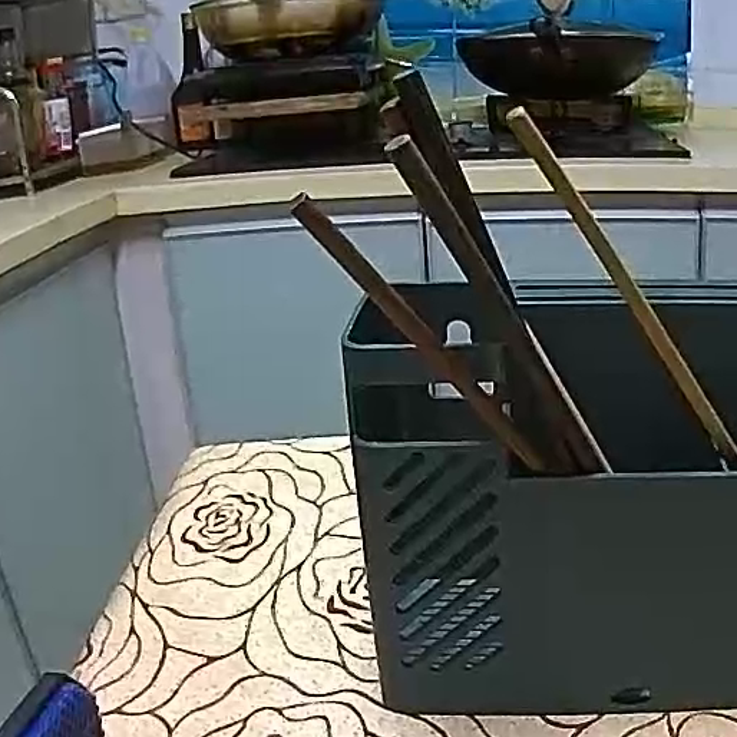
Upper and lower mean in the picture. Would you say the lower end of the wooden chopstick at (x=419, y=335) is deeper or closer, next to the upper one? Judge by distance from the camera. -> Deeper.
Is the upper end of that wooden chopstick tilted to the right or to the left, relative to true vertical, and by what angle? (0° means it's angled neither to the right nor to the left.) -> To the left by 34°.
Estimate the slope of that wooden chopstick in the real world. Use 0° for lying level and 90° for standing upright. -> 54°.
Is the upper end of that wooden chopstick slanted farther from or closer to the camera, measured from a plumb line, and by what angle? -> Closer to the camera by 17°.
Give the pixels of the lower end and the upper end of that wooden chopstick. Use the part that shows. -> (x=542, y=473) and (x=296, y=199)
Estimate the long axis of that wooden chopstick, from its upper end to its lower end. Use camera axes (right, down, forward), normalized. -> [0.62, 0.63, 0.47]
